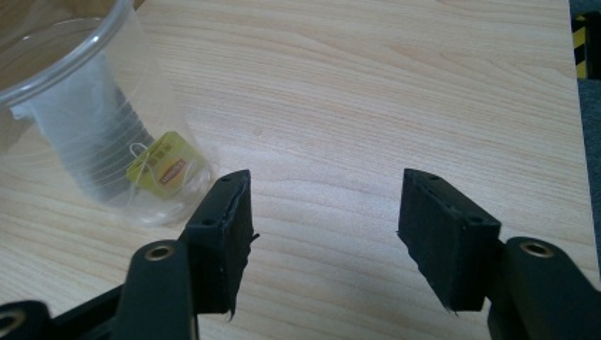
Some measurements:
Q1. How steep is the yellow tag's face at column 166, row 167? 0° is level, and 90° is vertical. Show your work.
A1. Normal (right, down, forward): x=0.76, y=0.42, z=-0.49
Up: x=-0.09, y=-0.50, z=-0.86
Result: 81 degrees.

